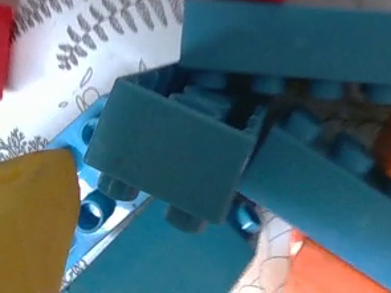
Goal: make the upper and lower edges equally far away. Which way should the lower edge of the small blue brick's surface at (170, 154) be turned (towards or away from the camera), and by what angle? Turn it towards the camera by 12°
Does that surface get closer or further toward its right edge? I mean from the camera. Closer
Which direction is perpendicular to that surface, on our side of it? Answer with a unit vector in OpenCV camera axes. x=-0.18, y=0.18, z=-0.97
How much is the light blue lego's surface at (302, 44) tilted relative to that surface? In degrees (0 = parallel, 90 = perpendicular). 3°
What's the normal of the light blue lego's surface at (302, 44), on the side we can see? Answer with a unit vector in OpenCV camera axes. x=-0.20, y=0.24, z=-0.95
